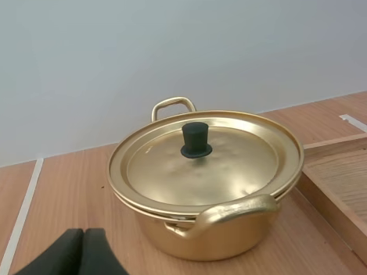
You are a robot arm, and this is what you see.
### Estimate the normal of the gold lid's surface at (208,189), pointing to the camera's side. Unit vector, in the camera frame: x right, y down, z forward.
(-0.12, -0.87, -0.48)

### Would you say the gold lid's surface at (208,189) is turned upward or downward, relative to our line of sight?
Up

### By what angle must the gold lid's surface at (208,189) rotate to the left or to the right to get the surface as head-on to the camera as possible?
Turn it right by 6 degrees

